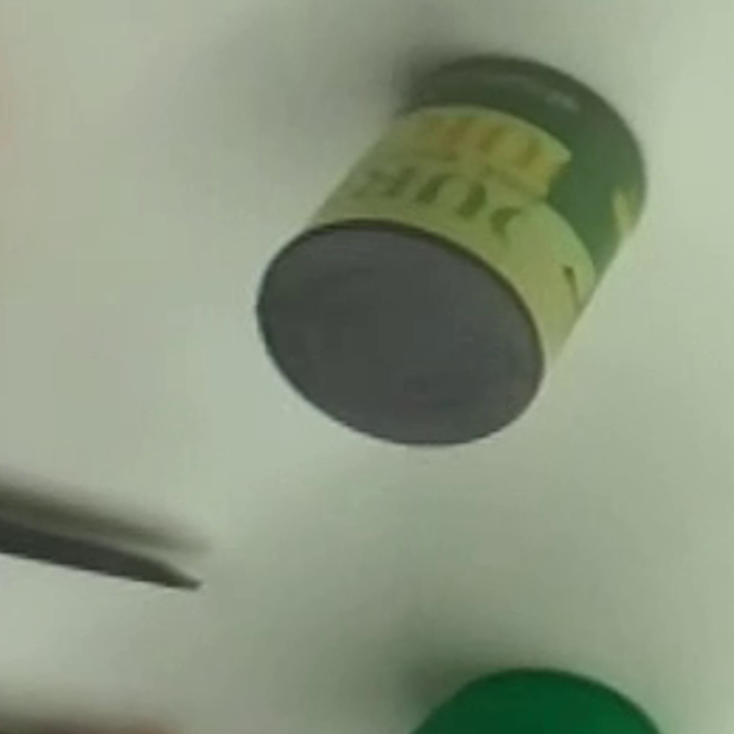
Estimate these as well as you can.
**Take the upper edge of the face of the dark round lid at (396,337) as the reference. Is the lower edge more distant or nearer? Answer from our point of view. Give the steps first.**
Normal (right, down, forward): [-0.32, 0.54, -0.78]
Result: more distant

